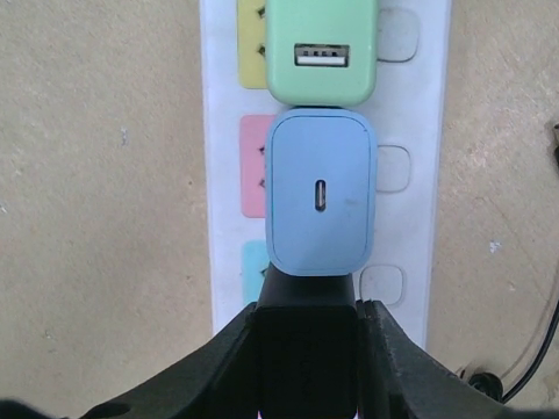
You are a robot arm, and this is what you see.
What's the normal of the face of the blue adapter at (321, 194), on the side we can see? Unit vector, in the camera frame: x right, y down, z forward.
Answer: x=-0.05, y=0.15, z=-0.99
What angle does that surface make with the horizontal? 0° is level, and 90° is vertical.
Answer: 5 degrees
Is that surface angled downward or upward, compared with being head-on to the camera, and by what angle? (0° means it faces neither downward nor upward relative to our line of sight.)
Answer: downward by 7 degrees
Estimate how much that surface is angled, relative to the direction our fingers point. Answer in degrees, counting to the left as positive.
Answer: -5
